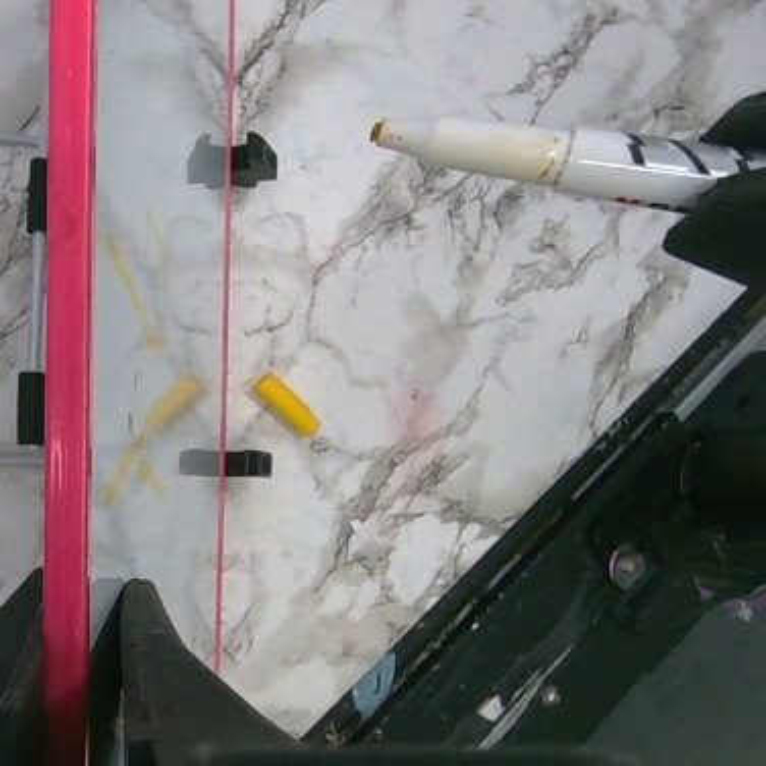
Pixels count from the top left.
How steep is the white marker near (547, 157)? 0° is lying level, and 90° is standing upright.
37 deg.
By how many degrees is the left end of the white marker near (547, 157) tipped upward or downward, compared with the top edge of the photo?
8 deg upward.
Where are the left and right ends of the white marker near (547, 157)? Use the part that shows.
(371, 131) and (754, 187)
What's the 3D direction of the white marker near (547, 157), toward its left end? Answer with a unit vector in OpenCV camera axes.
x=-0.96, y=-0.26, z=0.05
